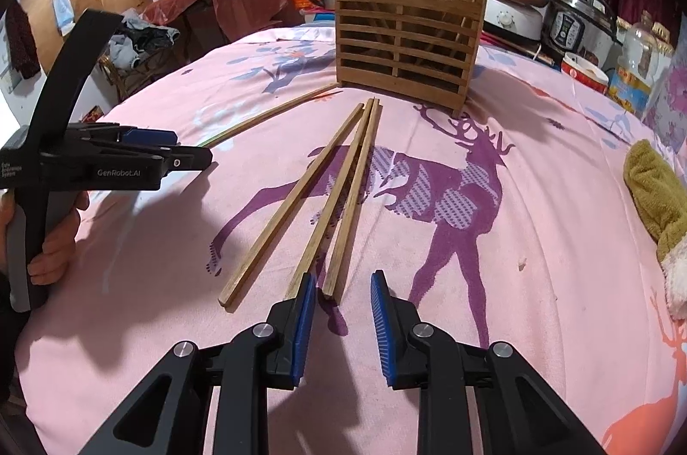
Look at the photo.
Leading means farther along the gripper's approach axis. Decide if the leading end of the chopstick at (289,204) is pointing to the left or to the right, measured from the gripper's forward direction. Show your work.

Ends: upper (363,104); lower (221,307)
Axis, lower to upper (right, down, forward): [0.38, -0.75, 0.54]
Fingers: [0.00, -0.31, 0.95]
Result: right

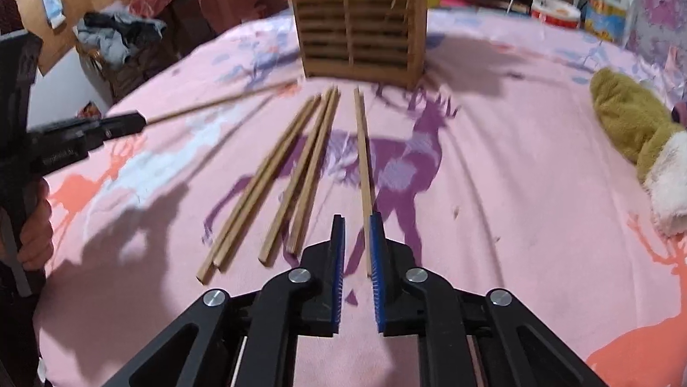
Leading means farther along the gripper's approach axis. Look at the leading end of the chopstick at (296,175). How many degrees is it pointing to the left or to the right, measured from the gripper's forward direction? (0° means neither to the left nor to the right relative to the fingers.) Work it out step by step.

Ends: upper (334,88); lower (263,264)
Axis, lower to upper (right, down, forward): [0.19, -0.77, 0.60]
Fingers: [0.04, -0.40, 0.92]
Result: 10° right

